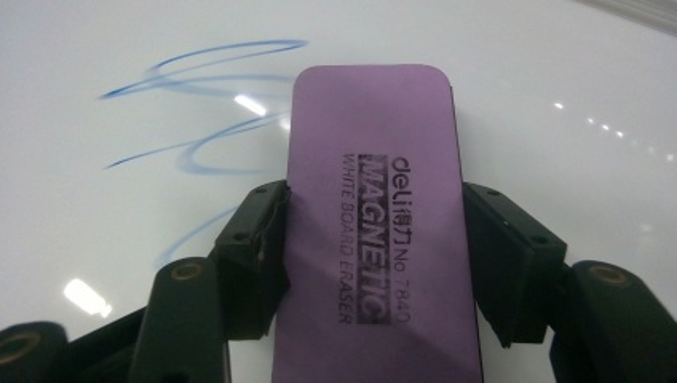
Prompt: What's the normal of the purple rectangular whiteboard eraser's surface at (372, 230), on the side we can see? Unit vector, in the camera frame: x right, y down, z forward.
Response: x=-0.06, y=-0.27, z=-0.96

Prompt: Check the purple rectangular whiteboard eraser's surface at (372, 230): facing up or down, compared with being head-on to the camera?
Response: Up

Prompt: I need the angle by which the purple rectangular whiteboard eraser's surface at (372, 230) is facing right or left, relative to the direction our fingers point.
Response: Left by 4 deg

